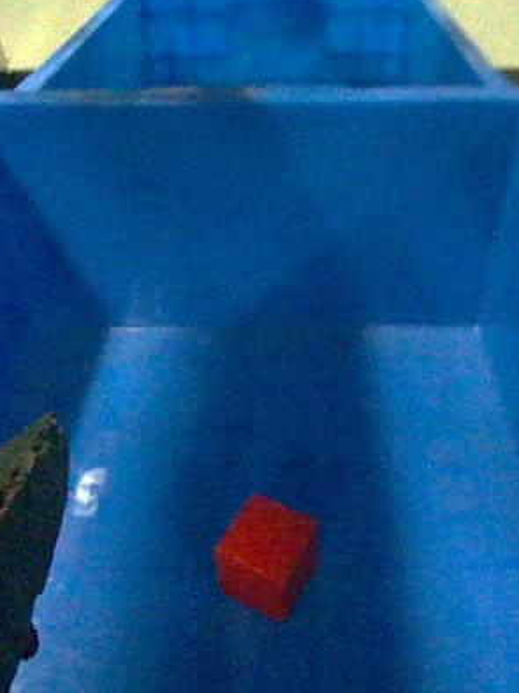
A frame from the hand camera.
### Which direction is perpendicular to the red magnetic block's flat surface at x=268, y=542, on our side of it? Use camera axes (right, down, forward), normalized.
[0.00, -0.71, -0.71]

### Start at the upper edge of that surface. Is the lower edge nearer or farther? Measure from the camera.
nearer

